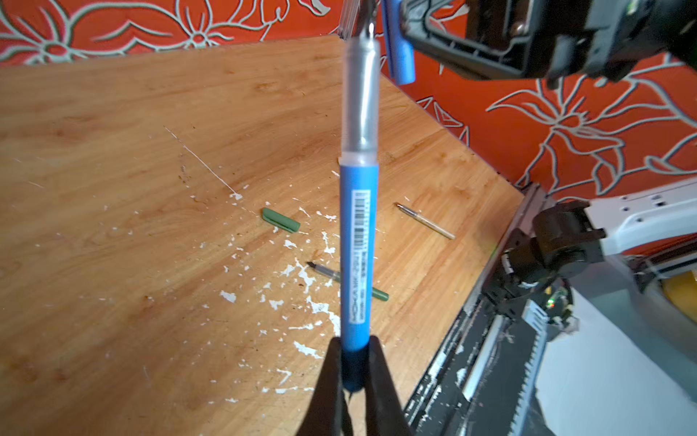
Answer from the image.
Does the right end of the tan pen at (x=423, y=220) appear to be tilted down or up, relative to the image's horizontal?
down

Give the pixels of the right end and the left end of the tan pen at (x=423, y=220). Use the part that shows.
(x=454, y=238) and (x=395, y=203)

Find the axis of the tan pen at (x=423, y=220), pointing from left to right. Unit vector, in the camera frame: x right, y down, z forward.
[0.87, 0.49, -0.03]

